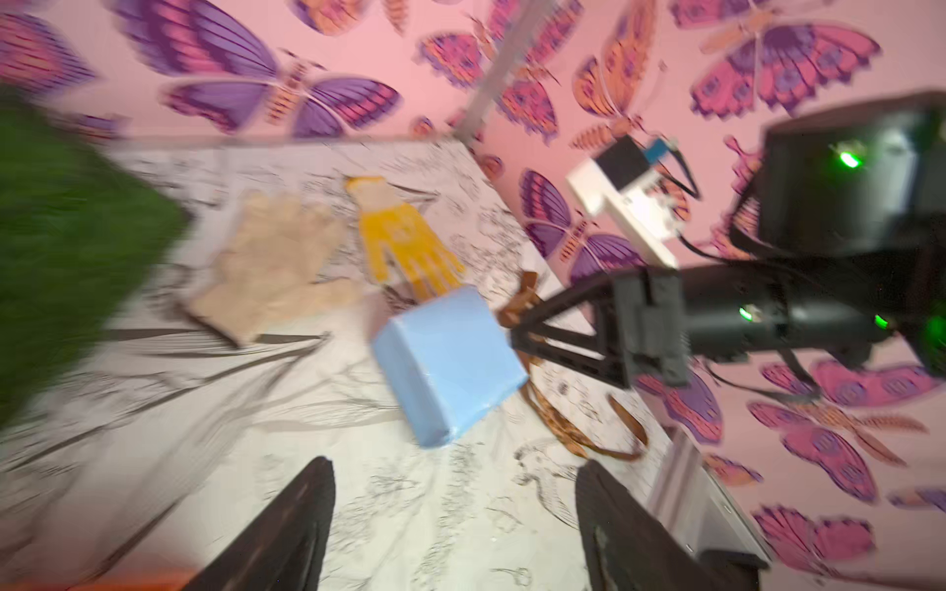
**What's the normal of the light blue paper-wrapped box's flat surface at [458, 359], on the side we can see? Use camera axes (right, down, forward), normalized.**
[0.51, -0.48, -0.71]

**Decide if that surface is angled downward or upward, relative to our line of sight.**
up

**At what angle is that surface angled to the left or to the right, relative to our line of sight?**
right by 31 deg

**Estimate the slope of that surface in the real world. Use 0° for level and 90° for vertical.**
0 deg

